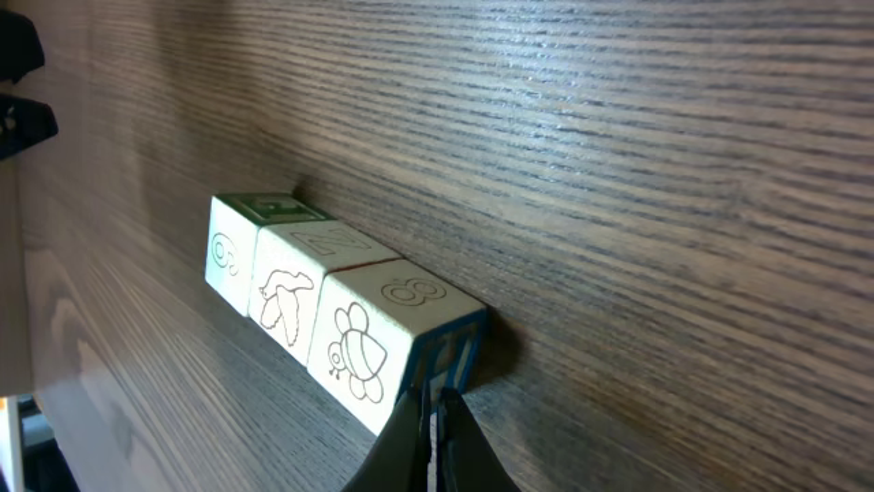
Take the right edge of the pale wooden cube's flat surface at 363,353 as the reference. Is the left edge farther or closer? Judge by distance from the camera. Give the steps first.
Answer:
Normal (right, down, forward): x=-0.61, y=0.09, z=-0.79
Result: farther
